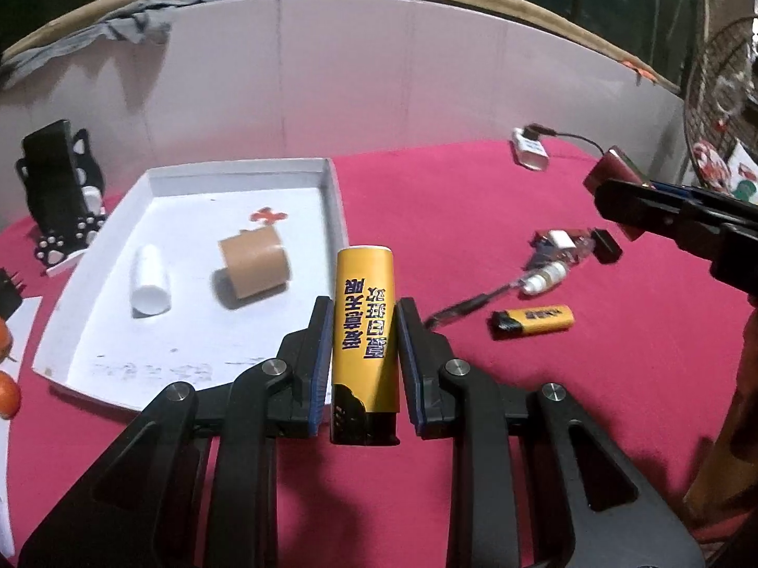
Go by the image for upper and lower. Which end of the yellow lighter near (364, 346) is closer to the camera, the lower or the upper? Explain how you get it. Ends: upper (364, 245); lower (364, 445)
Axis, lower to upper (right, down, forward): x=-0.02, y=-0.92, z=0.38
Result: The lower end
